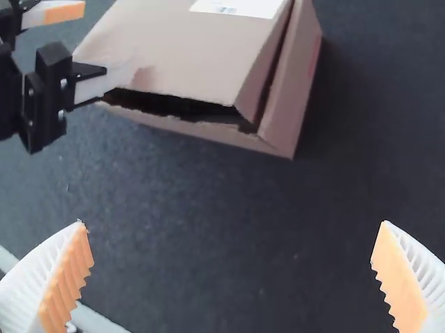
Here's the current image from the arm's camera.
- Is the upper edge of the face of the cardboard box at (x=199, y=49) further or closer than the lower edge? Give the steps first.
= Normal (right, down, forward): [-0.33, -0.37, -0.87]
Result: Further
